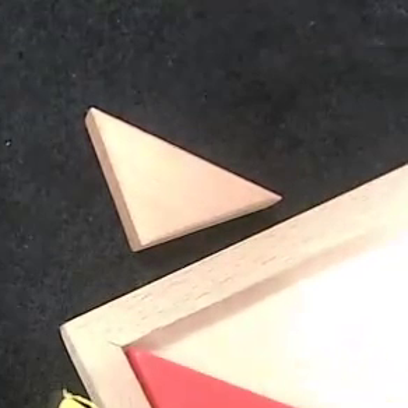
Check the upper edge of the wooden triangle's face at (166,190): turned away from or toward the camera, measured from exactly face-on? away
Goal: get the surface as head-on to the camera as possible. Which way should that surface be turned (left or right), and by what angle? turn it 20° left
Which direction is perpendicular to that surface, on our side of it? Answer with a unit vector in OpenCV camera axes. x=0.37, y=-0.30, z=-0.88
